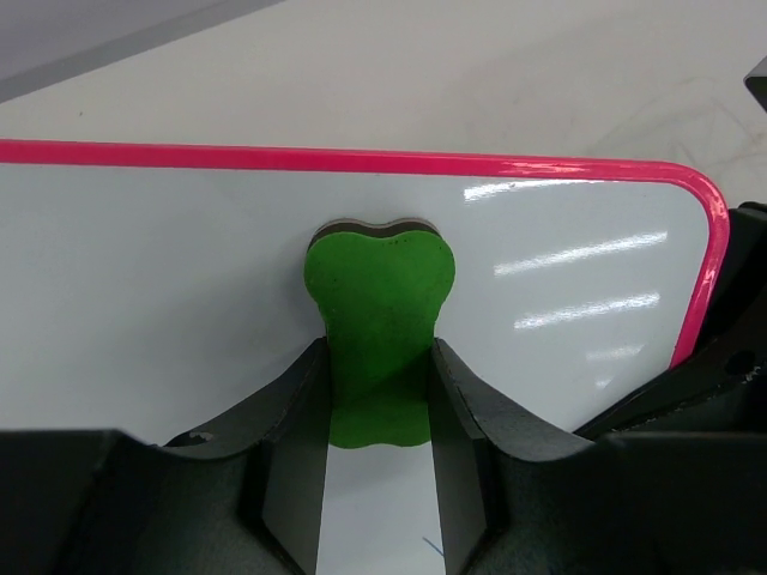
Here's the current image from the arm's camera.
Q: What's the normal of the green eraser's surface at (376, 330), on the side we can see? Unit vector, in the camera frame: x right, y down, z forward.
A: (0.09, 0.37, -0.92)
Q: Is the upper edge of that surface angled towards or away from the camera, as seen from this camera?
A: Towards.
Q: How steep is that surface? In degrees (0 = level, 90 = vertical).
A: 34°.
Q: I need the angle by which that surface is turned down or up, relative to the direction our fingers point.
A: Up by 28°.
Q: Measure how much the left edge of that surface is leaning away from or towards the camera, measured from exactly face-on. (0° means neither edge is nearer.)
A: Towards by 5°.
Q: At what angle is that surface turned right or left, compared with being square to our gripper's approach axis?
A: Right by 6°.
